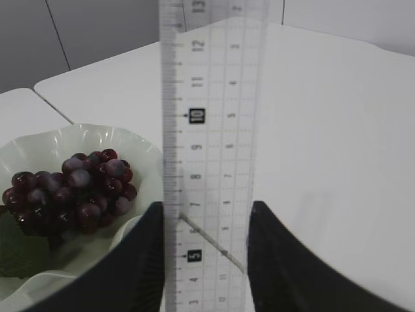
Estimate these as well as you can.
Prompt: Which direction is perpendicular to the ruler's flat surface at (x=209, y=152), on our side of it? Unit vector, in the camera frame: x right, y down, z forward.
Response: x=0.13, y=0.32, z=-0.94

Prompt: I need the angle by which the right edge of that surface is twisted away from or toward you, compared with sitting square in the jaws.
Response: Away by 6 deg

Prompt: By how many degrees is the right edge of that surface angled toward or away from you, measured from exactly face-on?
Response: Away by 8 deg

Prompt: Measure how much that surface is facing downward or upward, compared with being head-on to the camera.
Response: Down by 19 deg

